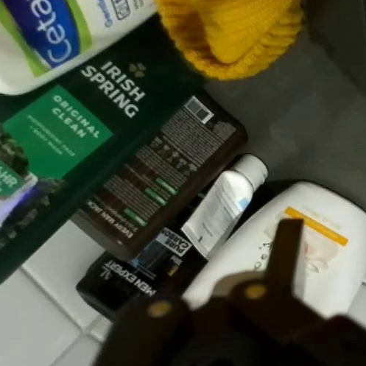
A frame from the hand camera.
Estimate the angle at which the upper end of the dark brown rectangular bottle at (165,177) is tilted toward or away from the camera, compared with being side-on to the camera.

24 degrees away

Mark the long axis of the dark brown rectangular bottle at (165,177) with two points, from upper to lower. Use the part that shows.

(227,114) and (99,244)

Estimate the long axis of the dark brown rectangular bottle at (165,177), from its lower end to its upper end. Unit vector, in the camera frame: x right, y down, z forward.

x=0.61, y=-0.68, z=0.40

